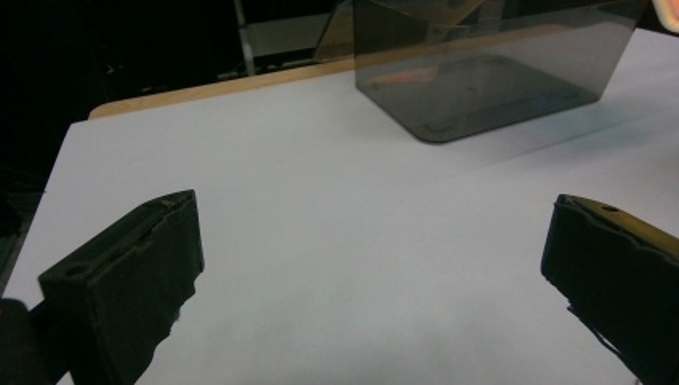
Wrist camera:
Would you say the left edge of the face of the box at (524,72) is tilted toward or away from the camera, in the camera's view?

Toward the camera

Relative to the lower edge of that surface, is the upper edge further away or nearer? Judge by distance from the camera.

Nearer

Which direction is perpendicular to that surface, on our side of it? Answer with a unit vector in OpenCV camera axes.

(0.37, 0.59, -0.72)

